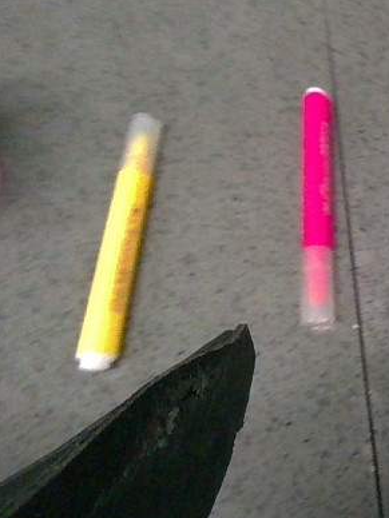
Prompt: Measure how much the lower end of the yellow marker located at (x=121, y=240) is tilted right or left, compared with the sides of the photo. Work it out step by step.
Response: Ends: lower (x=94, y=371); upper (x=148, y=114)
Result: Left by 12 degrees.

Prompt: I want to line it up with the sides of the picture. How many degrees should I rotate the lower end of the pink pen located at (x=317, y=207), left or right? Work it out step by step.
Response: Ends: lower (x=319, y=325); upper (x=316, y=87)
Result: Turn it left by 1 degree.

